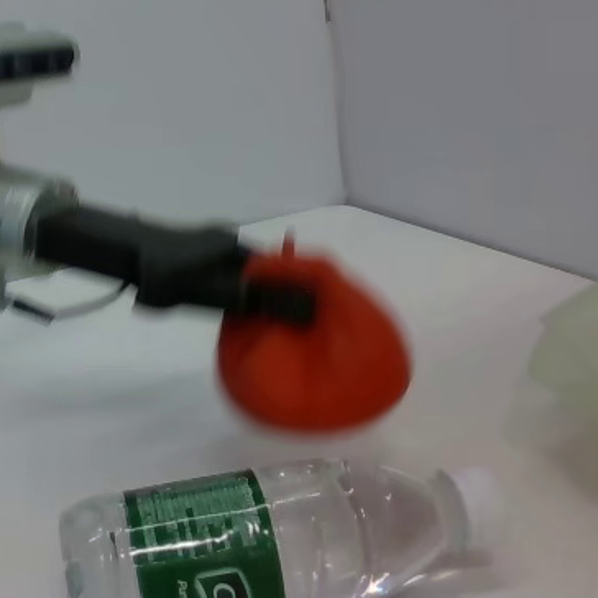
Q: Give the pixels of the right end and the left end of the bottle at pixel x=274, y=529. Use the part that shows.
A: x=502, y=506 and x=61, y=551
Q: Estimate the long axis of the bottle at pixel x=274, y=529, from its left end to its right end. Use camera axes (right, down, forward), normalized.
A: x=0.93, y=-0.08, z=0.35
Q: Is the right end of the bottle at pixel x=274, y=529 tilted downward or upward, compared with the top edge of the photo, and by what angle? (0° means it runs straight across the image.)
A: 6 deg up.
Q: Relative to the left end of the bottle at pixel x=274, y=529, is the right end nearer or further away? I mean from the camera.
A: Further away.
